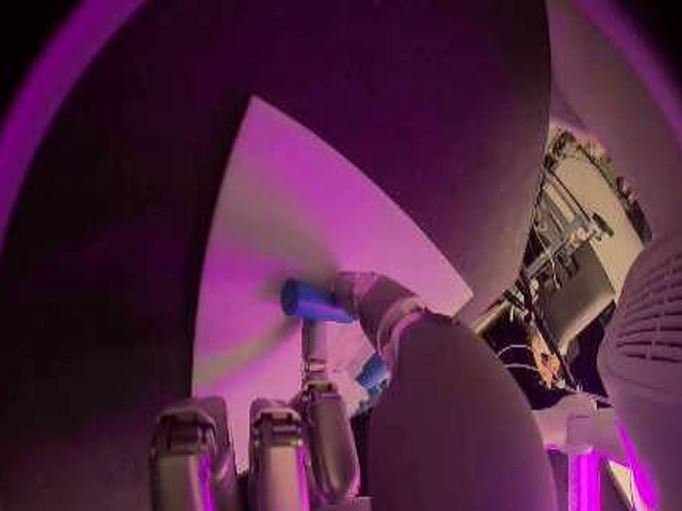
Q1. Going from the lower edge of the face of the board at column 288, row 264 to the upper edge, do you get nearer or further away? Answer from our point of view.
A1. Nearer.

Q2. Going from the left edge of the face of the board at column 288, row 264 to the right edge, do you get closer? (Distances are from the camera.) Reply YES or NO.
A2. NO

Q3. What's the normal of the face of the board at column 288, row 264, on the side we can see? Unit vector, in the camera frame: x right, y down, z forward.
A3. [0.48, 0.62, -0.62]

